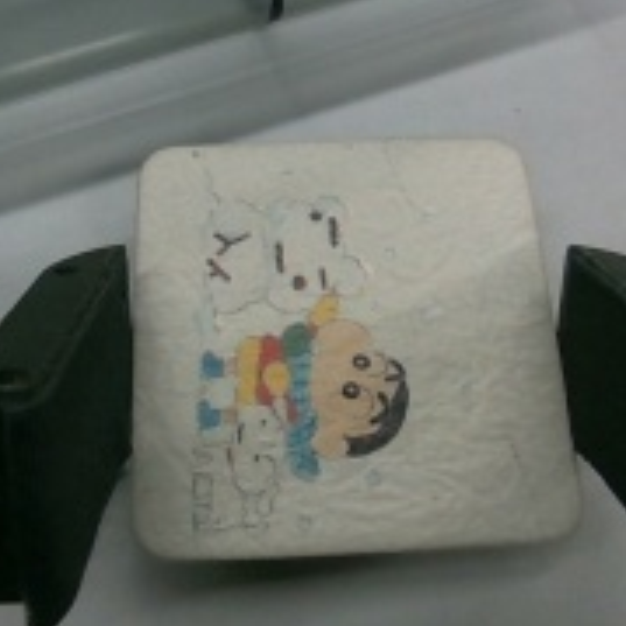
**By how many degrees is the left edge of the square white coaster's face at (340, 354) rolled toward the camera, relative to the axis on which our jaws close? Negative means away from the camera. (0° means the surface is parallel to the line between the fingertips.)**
2

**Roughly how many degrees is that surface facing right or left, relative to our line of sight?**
6 degrees right

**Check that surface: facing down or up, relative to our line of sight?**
Up

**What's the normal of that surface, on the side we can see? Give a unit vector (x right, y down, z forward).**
x=0.07, y=-0.27, z=-0.96

